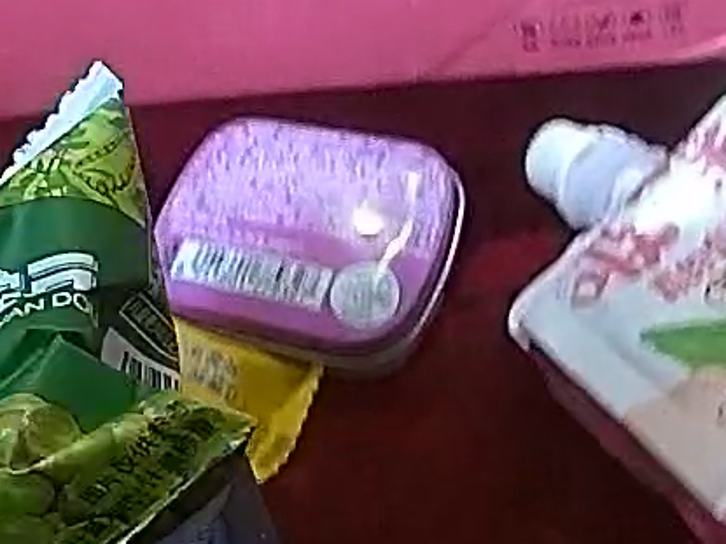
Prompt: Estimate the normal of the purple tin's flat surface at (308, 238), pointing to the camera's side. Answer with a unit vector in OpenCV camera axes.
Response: (-0.13, -0.55, -0.83)

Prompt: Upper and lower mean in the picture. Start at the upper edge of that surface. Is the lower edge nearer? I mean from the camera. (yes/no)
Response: Yes

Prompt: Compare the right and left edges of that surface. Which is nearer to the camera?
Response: Right

